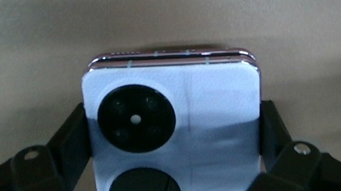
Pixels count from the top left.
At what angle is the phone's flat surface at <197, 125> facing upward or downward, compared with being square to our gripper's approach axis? 3 deg downward.
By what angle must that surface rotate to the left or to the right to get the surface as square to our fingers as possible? Turn it 3 deg to the left.
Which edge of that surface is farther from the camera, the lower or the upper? The lower edge.
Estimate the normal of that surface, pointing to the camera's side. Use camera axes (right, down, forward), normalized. [-0.01, 0.46, -0.89]
